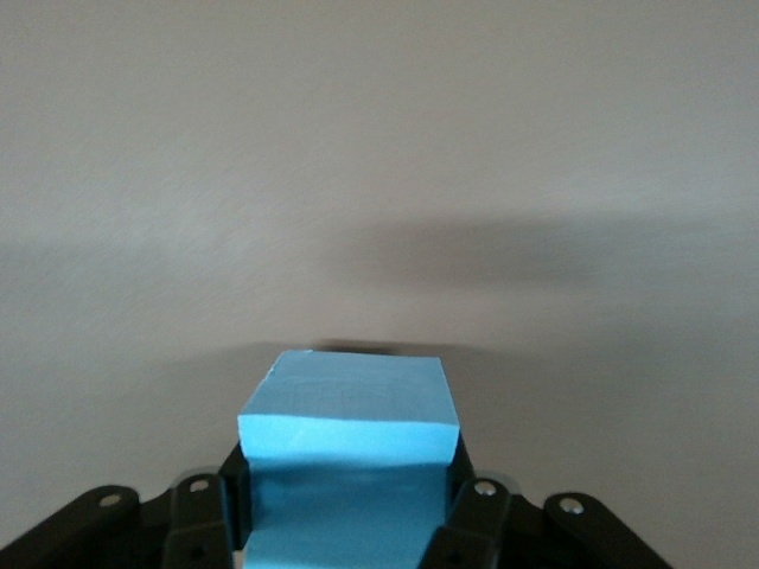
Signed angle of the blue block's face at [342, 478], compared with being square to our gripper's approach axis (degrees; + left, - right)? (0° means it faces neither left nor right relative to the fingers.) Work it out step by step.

Normal (right, down, forward): (0.01, 0.24, -0.97)
Fingers: (0.01, -0.08, 1.00)
Result: -1

